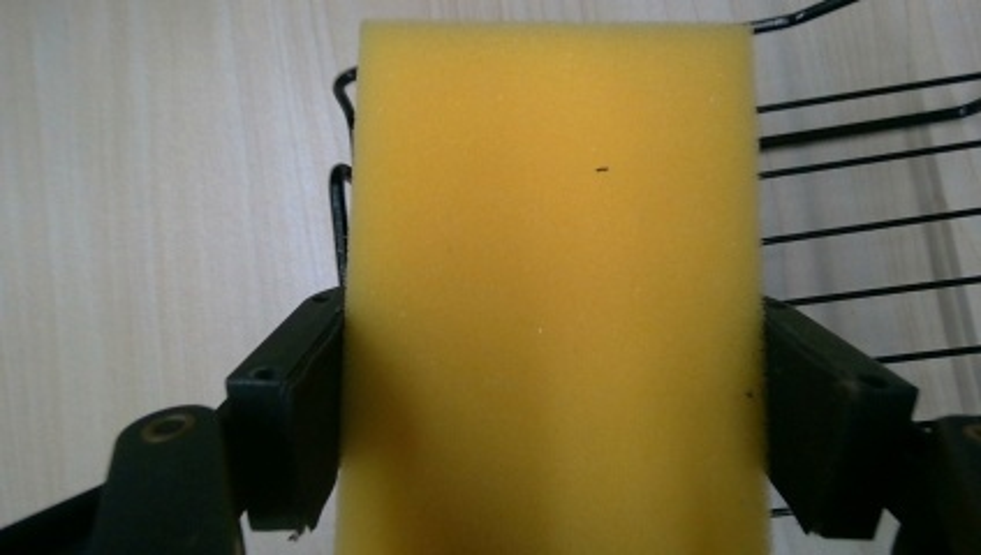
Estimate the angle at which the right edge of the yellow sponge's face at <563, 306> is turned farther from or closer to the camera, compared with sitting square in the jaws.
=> closer by 1 degree
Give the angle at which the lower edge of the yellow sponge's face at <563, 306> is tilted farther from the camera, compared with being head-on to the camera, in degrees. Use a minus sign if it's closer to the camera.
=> -1
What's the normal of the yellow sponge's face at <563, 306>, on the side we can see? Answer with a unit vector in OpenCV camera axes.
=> (0.00, -0.08, -1.00)
